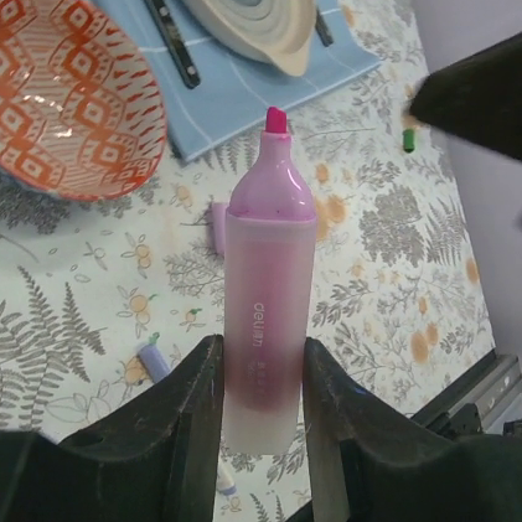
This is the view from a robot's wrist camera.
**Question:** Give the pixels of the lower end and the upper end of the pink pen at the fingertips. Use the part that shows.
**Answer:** (258, 454) and (277, 107)

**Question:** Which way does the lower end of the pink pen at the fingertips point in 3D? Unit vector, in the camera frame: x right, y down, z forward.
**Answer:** (-0.05, 0.94, 0.33)

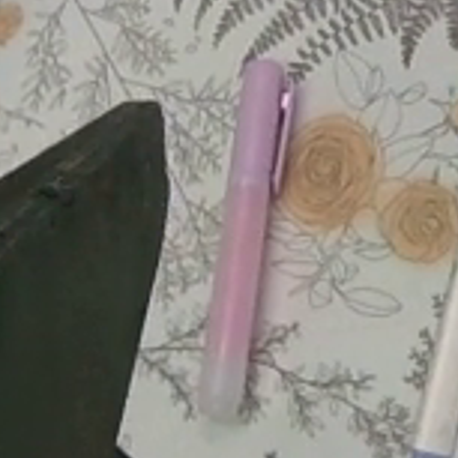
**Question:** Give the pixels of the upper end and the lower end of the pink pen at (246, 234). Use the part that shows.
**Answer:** (275, 59) and (216, 420)

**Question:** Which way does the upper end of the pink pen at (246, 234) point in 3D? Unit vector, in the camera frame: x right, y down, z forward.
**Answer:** (0.15, -0.98, 0.14)

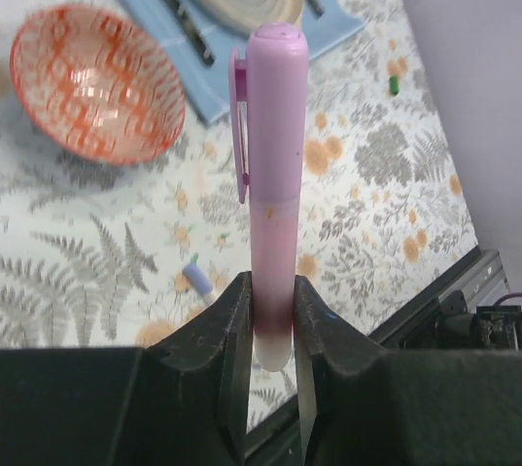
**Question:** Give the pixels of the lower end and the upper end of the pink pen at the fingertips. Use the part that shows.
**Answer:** (274, 370) and (271, 23)

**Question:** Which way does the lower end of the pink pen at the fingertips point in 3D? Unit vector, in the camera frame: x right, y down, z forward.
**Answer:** (0.02, 0.82, 0.57)

